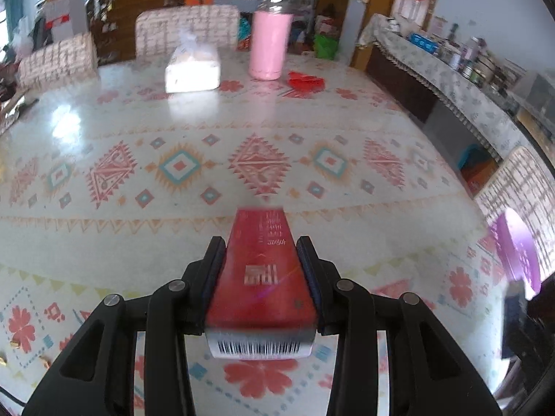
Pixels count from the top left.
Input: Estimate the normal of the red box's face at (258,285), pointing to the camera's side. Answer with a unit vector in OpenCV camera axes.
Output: [0.00, -0.90, -0.44]
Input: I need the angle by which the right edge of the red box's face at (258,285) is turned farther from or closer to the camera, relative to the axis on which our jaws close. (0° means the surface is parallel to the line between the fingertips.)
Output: 2 degrees closer.
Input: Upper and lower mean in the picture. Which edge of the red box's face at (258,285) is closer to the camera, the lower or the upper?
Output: Lower.
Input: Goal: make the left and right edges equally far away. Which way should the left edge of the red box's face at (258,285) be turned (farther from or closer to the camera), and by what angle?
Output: Turn it 2 degrees closer to the camera.
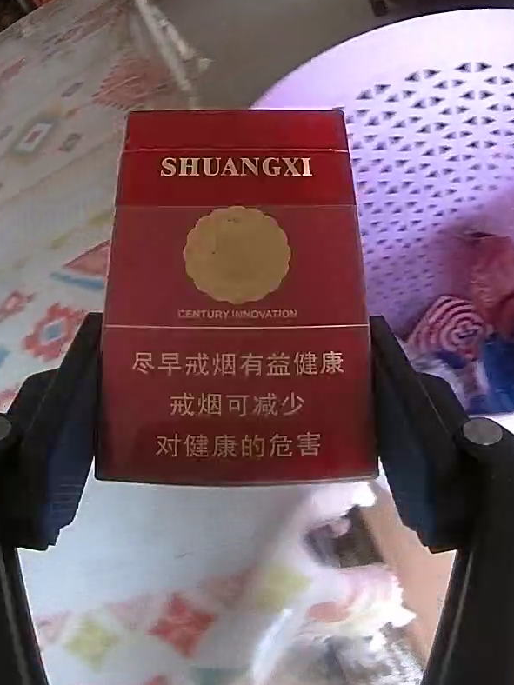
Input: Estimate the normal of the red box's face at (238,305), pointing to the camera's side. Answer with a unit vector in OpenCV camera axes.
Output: [0.02, -0.14, -0.99]
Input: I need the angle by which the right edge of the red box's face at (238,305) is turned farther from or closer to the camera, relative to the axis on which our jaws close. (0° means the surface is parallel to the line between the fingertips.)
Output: 2 degrees closer.
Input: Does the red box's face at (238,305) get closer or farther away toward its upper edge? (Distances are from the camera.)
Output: Farther away.
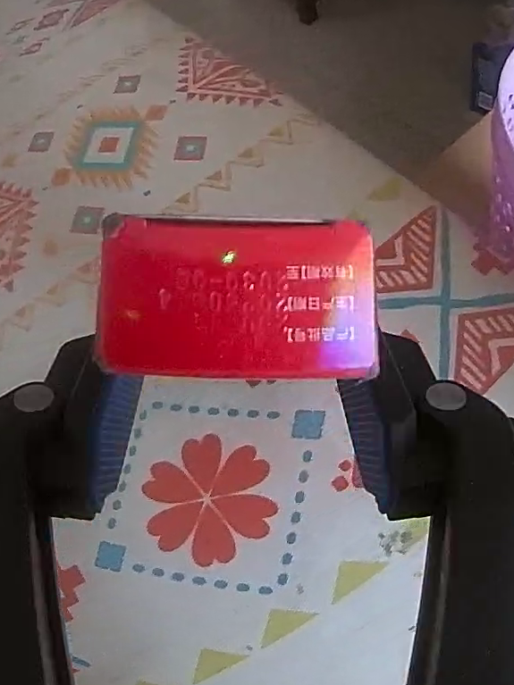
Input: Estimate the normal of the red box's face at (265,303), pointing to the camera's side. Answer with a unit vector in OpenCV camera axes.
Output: [0.12, 0.14, -0.98]
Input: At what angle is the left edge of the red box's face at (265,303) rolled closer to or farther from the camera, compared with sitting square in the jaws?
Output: 4 degrees closer.
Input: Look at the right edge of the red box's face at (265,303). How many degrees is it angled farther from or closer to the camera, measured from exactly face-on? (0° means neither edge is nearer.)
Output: 8 degrees farther.
